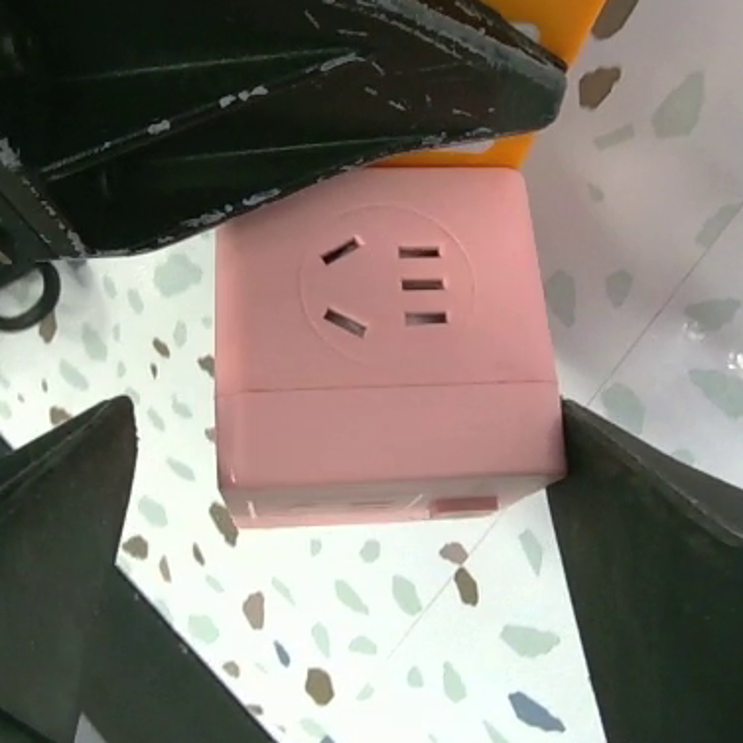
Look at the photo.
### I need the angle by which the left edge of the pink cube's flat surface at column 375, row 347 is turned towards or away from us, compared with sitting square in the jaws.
Towards by 7°.

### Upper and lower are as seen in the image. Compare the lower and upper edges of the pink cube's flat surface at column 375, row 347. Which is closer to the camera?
Lower.

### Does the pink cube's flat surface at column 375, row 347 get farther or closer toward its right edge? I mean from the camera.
Farther.

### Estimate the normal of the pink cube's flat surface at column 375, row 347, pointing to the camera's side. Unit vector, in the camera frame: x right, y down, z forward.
x=0.16, y=-0.27, z=-0.95

